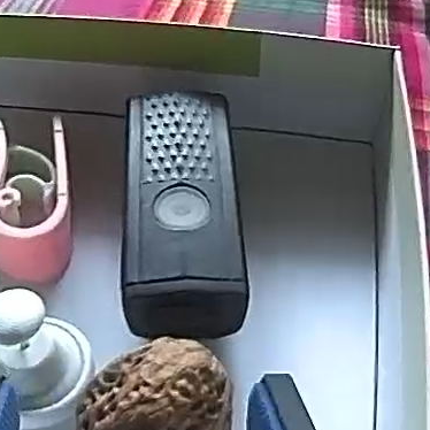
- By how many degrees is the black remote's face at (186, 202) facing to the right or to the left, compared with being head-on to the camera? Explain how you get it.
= Normal (right, down, forward): [0.03, -0.66, -0.75]
Result: 0°
